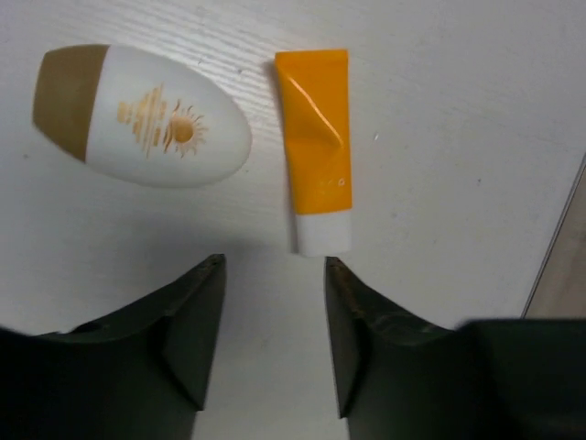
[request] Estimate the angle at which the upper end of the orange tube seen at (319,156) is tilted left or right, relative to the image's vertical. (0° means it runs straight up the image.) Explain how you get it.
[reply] Ends: upper (309,48); lower (327,254)
Result: 5° left
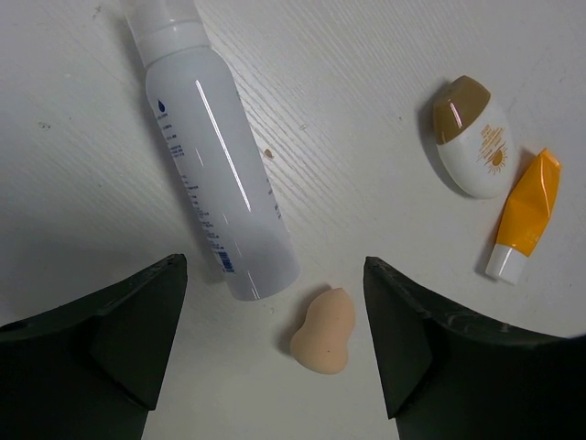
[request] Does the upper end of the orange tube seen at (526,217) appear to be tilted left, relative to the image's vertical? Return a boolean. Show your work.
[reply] Ends: upper (553,150); lower (501,279)
Result: False
